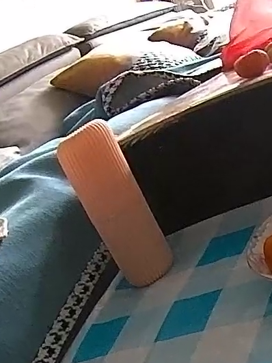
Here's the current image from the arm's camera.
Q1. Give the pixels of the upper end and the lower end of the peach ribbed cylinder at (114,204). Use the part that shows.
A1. (78,128) and (155,281)

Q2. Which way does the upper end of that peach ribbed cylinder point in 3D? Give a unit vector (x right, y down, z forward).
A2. [-0.45, -0.87, -0.21]

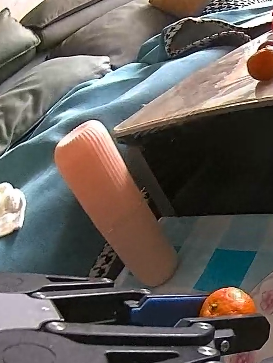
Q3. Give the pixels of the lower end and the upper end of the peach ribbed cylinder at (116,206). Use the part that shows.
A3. (169,278) and (70,132)

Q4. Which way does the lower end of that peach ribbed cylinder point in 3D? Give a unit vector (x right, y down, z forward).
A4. [0.52, 0.77, 0.36]

